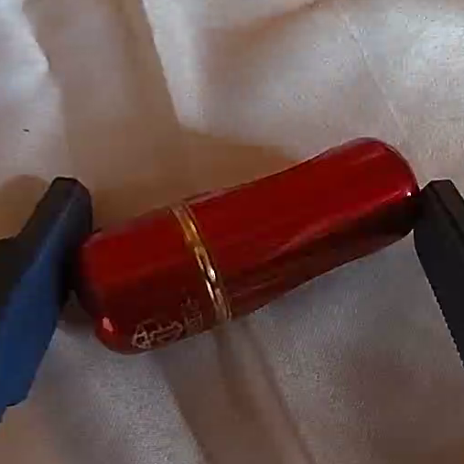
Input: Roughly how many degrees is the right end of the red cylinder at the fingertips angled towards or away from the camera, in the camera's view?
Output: Away from the camera by 18°
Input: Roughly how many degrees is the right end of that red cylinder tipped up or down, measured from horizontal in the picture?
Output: Up by 23°
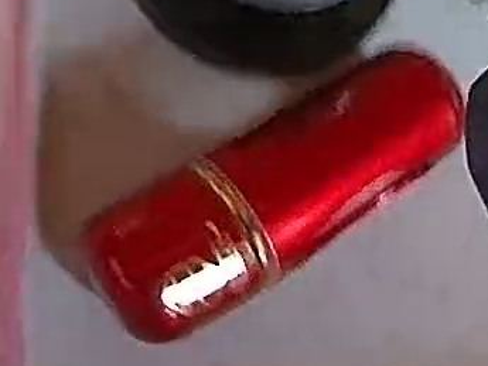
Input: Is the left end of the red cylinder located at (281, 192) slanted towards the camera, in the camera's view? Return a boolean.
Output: True
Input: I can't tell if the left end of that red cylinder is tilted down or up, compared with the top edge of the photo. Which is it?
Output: Down
